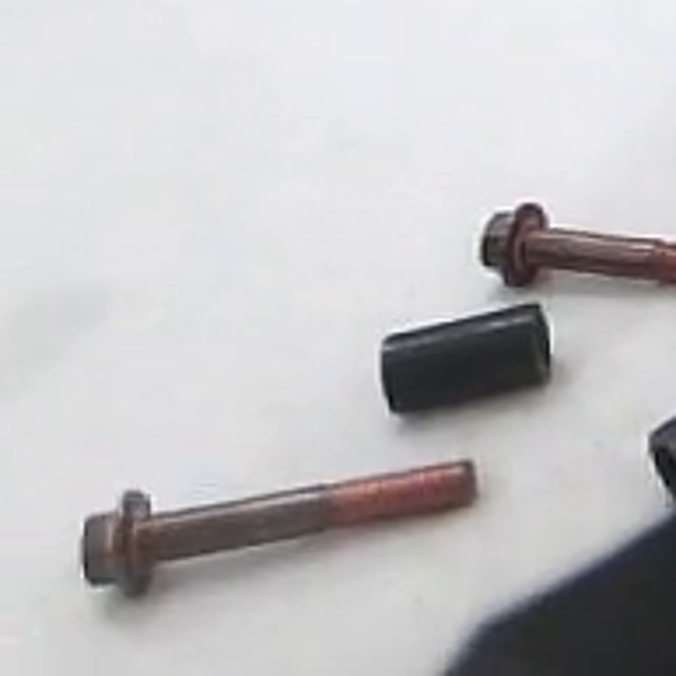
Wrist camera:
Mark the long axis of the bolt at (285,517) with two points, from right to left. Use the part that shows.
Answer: (475,481) and (82,553)
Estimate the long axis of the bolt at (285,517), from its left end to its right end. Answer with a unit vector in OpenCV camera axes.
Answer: [0.97, -0.11, -0.24]
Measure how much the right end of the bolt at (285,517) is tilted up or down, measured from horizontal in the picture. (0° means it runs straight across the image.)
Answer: Up by 10°
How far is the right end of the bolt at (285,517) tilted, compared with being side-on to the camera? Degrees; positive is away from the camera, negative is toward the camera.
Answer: -15
